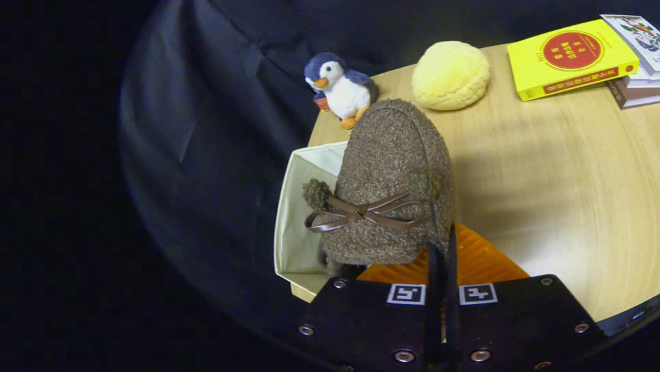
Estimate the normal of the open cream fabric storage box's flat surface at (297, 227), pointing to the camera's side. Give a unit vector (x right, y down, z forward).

[0.67, -0.01, -0.75]

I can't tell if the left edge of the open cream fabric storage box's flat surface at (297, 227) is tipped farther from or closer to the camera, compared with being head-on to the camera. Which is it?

closer

